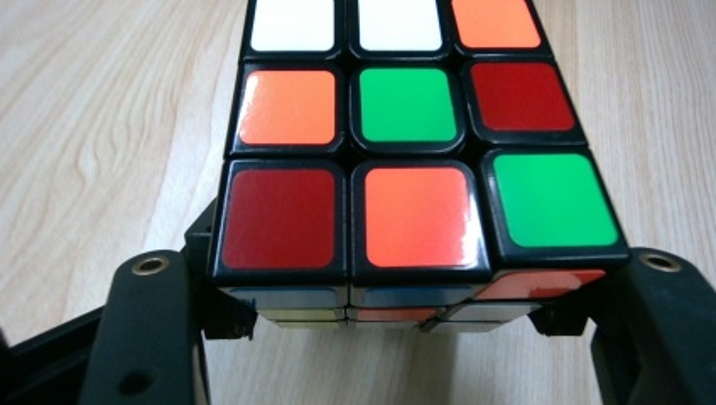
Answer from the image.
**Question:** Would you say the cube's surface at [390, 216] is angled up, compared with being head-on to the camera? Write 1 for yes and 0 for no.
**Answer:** 1

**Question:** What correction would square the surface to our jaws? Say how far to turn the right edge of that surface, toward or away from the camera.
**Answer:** 0 degrees.

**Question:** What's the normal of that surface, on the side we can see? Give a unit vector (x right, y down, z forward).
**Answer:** [0.00, -0.40, -0.92]

